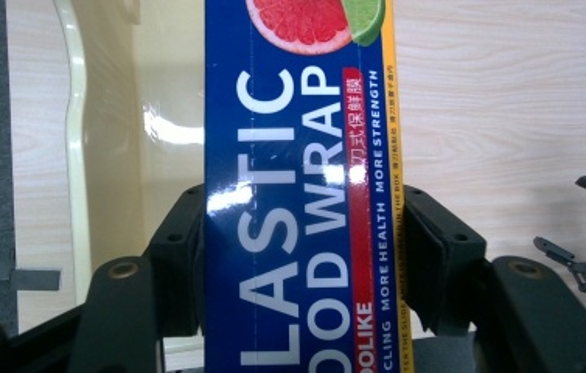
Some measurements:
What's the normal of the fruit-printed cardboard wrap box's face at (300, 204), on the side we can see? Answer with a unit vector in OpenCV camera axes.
[0.12, -0.10, -0.99]
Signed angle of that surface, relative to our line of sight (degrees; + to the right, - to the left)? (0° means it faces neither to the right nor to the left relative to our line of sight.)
8
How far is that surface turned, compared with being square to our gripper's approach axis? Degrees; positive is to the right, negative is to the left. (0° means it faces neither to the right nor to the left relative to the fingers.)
3
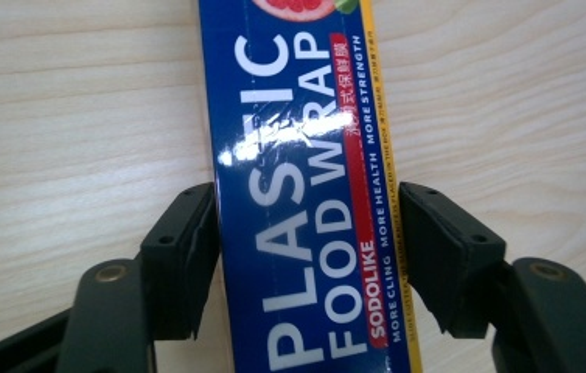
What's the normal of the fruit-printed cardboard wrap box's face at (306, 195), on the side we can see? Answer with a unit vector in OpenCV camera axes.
[0.22, -0.14, -0.97]
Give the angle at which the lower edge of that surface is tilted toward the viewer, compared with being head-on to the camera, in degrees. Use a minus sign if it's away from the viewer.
7
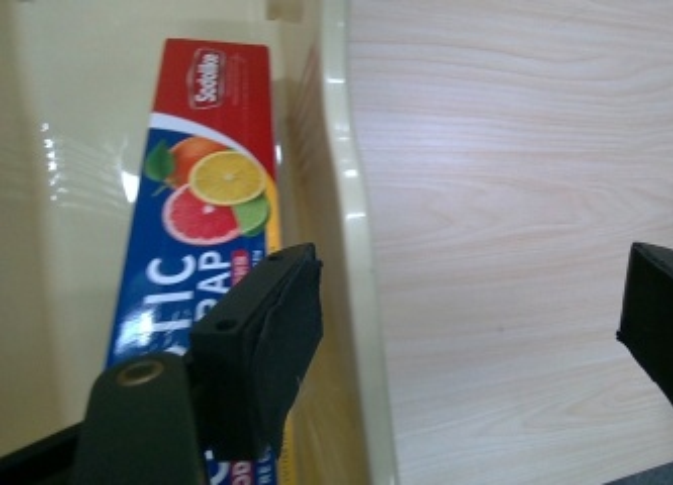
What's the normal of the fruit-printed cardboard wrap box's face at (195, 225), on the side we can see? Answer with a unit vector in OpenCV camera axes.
[0.08, -0.32, -0.94]
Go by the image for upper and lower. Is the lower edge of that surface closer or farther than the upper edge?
closer
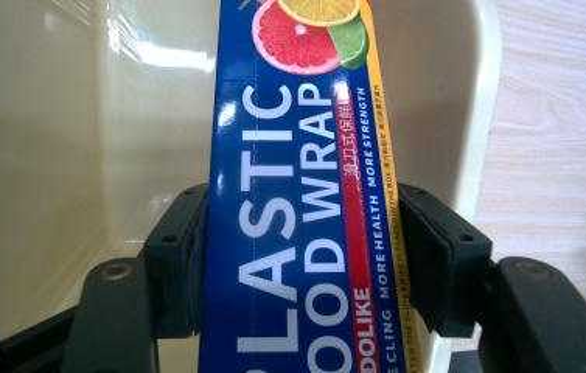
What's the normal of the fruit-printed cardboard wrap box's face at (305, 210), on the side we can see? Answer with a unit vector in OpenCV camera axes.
[0.13, -0.29, -0.95]
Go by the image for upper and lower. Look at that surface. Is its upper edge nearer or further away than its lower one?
further away
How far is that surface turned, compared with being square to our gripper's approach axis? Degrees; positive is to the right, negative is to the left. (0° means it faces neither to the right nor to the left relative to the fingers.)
4
